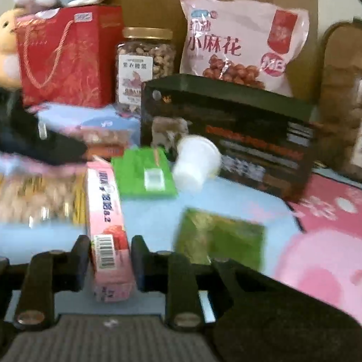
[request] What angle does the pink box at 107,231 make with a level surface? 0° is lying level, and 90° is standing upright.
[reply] 9°
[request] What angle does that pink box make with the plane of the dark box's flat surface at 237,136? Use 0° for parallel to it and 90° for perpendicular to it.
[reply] 46°
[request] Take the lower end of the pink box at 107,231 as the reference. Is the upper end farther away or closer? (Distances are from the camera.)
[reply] farther away
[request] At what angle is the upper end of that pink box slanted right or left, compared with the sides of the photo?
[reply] 7° left
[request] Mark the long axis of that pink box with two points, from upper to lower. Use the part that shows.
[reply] 98,160 and 116,301
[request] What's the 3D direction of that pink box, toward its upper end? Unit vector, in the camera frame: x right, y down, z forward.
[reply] (-0.30, -0.66, 0.69)
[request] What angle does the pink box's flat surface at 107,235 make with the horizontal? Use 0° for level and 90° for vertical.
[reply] 9°
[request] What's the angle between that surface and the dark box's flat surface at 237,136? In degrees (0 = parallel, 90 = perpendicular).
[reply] 81°
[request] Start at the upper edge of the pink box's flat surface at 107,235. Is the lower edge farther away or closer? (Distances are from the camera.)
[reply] closer
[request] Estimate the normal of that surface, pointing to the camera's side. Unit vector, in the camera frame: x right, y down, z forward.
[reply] (0.17, -0.75, -0.64)
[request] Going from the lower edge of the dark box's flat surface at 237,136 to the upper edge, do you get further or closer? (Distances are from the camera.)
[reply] closer
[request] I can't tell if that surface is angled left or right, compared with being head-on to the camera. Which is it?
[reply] left
